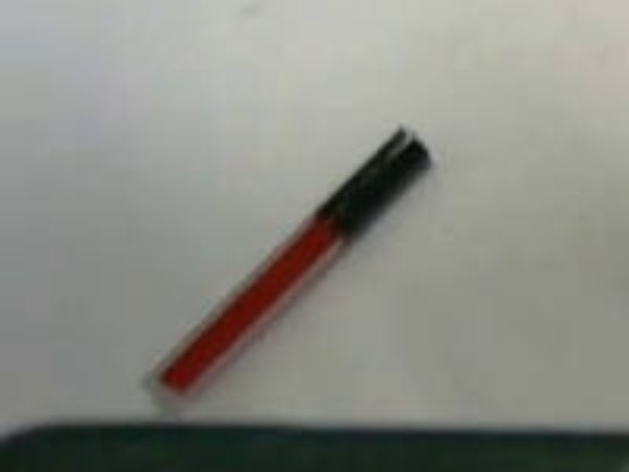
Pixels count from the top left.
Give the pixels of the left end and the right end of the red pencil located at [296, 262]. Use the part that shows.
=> [157, 395] and [419, 143]
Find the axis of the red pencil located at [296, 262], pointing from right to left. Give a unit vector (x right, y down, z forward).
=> (-0.68, 0.73, -0.04)
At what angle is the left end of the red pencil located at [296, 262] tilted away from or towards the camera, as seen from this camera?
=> Towards the camera by 1 degree.
